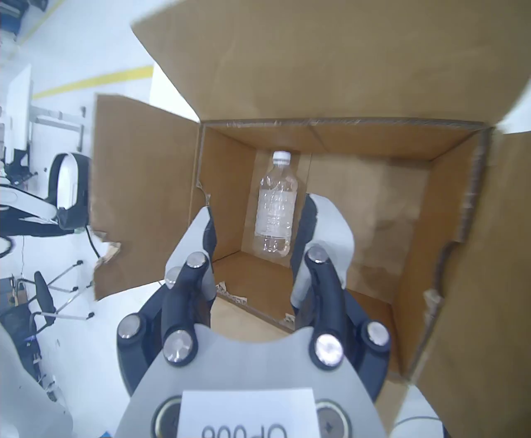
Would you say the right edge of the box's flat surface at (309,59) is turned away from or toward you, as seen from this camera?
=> toward
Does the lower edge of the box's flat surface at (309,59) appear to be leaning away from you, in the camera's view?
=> yep
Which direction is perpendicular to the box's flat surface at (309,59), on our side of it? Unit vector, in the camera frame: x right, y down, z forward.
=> [-0.36, 0.90, -0.25]
